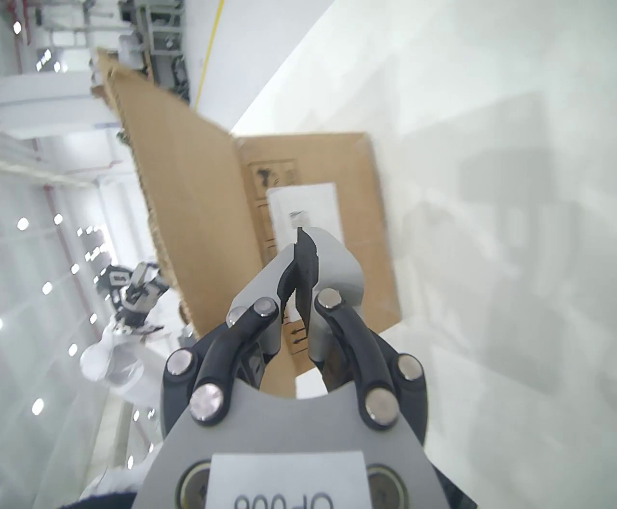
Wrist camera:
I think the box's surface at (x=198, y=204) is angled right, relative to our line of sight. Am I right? Yes.
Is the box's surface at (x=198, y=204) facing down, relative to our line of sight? No.
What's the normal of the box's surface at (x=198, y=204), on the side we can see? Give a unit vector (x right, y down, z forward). [0.95, -0.11, -0.29]
